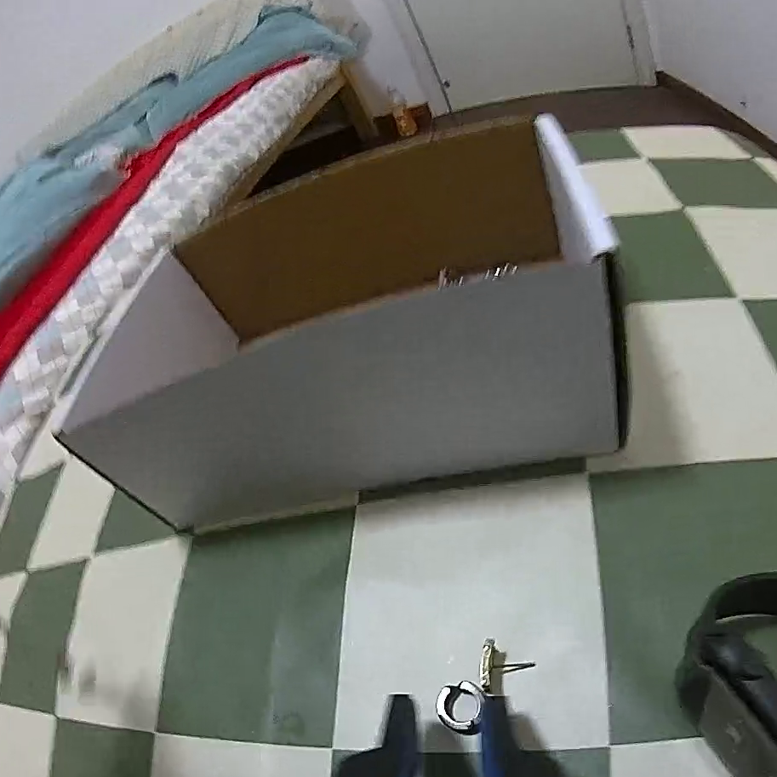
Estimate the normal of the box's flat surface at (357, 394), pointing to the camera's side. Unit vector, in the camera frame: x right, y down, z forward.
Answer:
[-0.07, 0.71, -0.70]
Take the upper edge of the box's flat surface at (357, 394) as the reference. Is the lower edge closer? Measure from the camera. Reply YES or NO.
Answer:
NO
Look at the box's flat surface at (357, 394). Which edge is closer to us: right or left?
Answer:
the right edge
